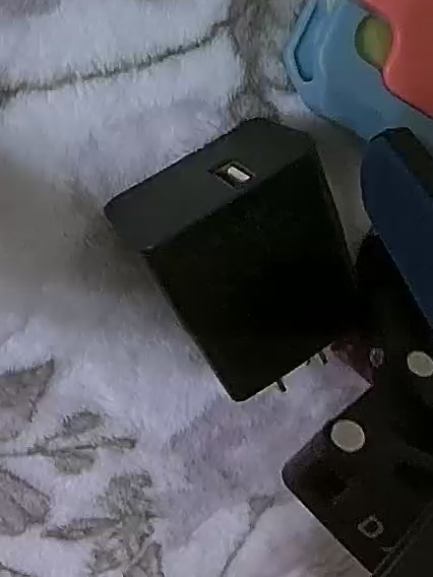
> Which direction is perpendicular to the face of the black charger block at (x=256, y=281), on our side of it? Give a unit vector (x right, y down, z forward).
x=0.36, y=0.45, z=-0.82
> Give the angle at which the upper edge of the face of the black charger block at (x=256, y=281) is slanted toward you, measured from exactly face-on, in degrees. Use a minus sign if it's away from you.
29
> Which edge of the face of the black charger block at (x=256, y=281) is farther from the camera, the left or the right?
right
